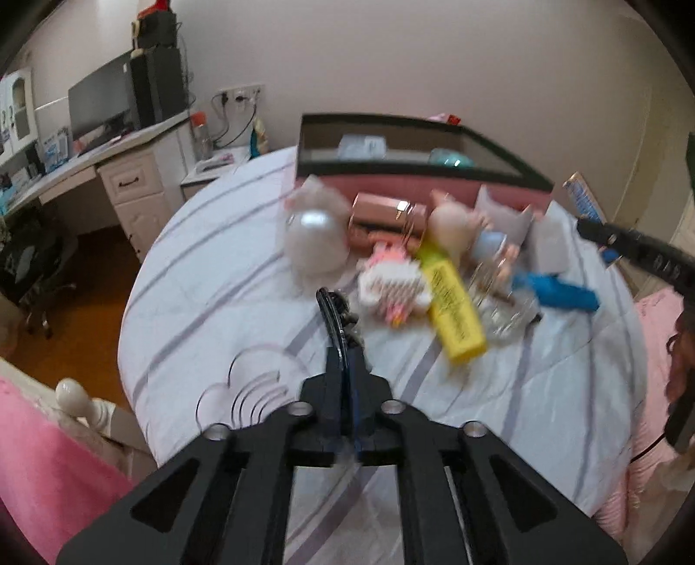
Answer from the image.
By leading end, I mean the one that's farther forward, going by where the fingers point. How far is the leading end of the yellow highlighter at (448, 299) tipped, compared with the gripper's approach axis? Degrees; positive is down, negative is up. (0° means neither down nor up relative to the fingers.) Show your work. Ends: upper (425, 240); lower (468, 360)
Axis, lower to upper (right, down, forward): (0.02, -0.64, 0.77)
Fingers: (-0.04, -0.25, 0.97)
Result: -25
